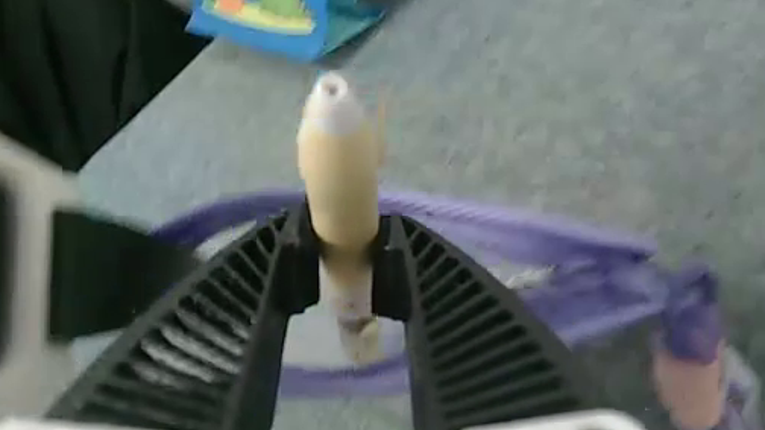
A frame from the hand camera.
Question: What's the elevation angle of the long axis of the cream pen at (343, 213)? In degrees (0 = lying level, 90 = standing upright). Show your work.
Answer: Ends: upper (329, 73); lower (358, 363)
Axis, lower to upper (right, down, forward): [-0.02, -0.60, -0.80]
Up: [-0.41, -0.57, -0.72]
Result: 67 degrees

